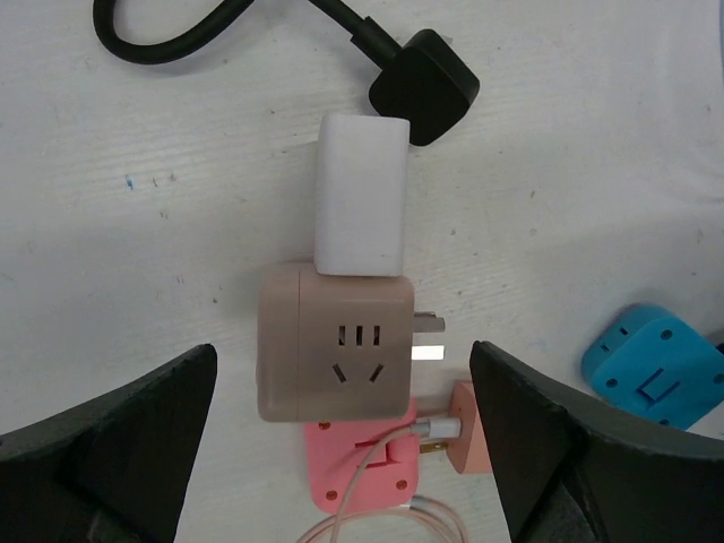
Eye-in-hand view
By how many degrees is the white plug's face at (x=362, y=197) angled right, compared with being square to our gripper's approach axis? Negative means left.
9

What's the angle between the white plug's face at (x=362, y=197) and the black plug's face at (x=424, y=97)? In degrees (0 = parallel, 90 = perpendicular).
49 deg

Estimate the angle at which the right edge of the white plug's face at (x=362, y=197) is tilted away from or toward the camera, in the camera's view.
7 deg away

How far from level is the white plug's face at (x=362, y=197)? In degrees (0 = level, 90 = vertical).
4 deg

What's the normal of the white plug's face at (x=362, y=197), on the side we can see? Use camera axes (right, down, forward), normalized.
[0.11, 0.14, -0.98]

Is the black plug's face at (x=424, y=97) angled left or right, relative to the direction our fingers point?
left

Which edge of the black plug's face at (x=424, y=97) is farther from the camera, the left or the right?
left

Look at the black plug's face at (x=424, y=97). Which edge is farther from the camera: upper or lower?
lower

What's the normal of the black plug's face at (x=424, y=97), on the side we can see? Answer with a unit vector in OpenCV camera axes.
[-0.39, 0.68, -0.62]

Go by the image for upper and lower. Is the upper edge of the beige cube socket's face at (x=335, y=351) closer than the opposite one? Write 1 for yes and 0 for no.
1

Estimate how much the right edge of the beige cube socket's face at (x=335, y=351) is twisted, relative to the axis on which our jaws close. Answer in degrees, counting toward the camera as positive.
-7

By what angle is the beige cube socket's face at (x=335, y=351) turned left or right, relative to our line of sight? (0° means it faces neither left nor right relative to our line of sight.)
3 deg right

